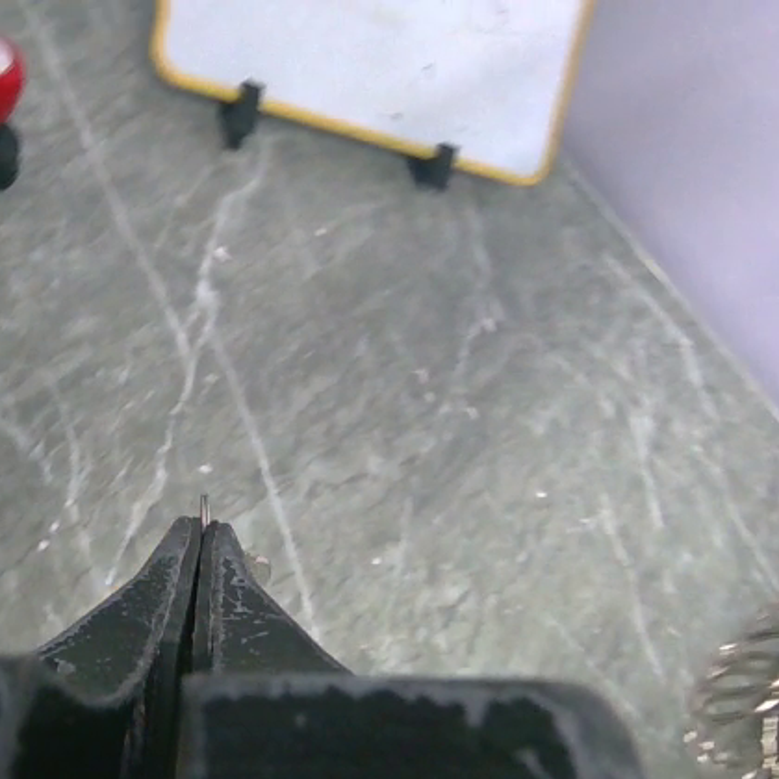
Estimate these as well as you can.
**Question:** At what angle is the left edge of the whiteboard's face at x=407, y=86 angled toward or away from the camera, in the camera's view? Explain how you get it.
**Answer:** Normal (right, down, forward): x=0.47, y=0.14, z=-0.87
Result: toward the camera by 29°

